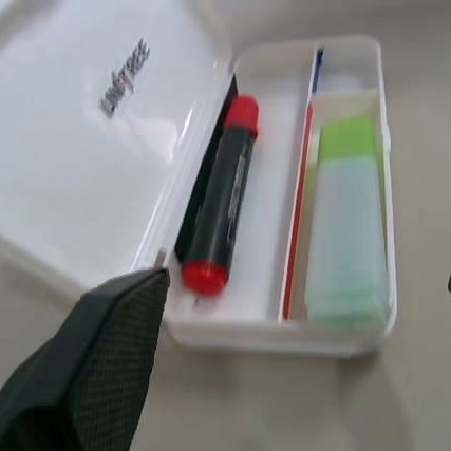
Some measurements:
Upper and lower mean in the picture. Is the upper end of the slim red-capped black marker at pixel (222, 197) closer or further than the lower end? further
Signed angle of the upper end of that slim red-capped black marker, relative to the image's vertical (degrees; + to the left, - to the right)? -13
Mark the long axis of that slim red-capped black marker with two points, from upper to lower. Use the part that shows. (246, 95) and (200, 295)
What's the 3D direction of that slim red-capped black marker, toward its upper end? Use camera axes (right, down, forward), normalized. x=0.16, y=-0.76, z=0.63
